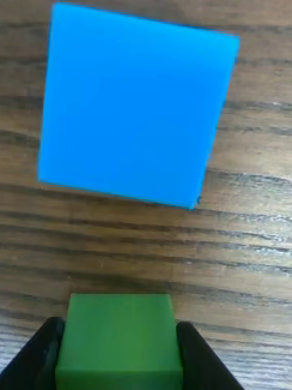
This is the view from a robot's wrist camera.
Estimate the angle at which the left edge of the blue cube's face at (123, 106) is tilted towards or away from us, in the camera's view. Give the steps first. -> Normal (right, down, forward): [-0.03, 0.30, -0.95]
Result: Away from us by 5 degrees.
